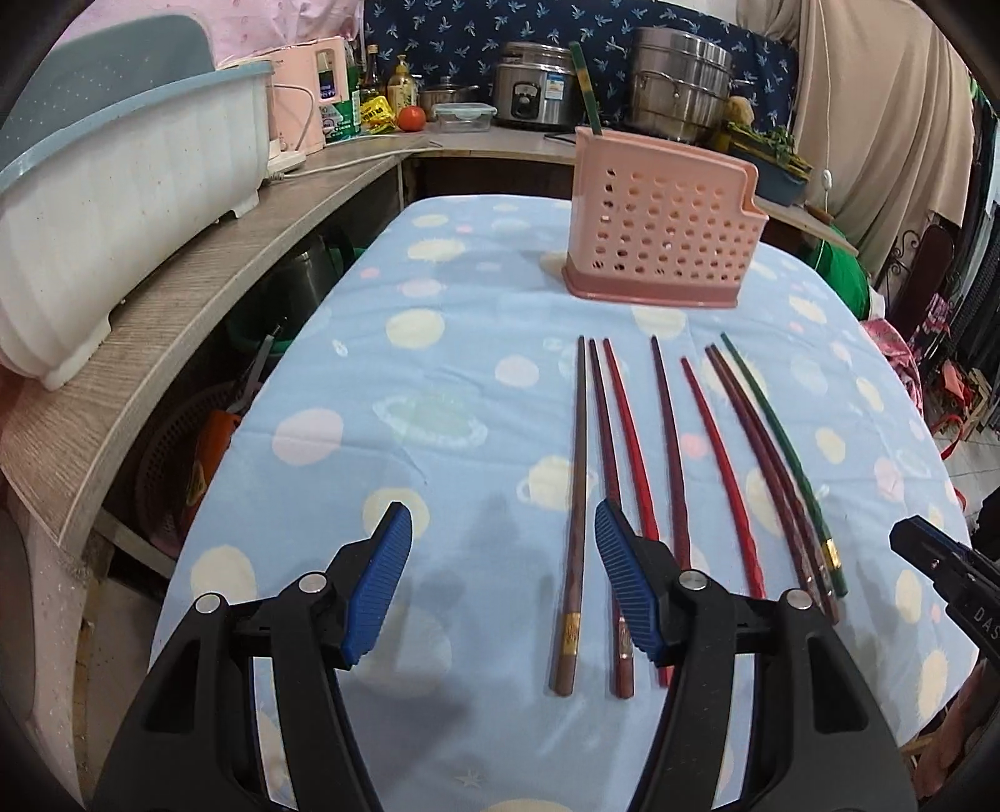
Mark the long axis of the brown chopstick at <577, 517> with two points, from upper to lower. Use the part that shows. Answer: <580, 335> and <562, 696>
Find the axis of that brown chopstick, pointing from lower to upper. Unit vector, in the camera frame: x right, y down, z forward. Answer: (0.15, -0.74, 0.65)
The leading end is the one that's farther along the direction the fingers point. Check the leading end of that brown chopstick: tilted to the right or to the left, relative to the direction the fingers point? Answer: to the right
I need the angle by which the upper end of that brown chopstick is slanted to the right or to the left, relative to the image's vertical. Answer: 3 degrees to the right
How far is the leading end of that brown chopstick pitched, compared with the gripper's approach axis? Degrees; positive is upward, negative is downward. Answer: 33
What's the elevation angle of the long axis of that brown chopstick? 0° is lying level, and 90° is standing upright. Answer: 0 degrees
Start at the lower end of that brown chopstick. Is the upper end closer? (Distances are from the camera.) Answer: no
